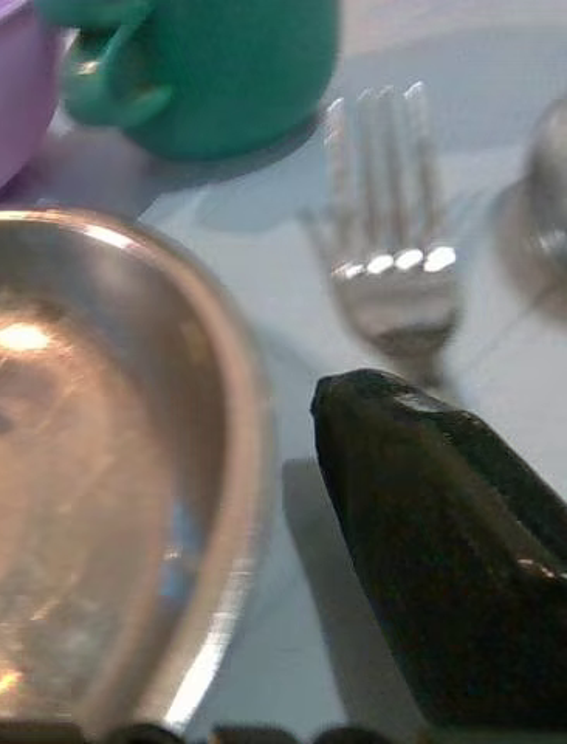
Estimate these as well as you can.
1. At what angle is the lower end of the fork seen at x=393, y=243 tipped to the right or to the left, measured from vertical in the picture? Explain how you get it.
Ends: lower x=412, y=390; upper x=372, y=88
Result: To the right by 7 degrees
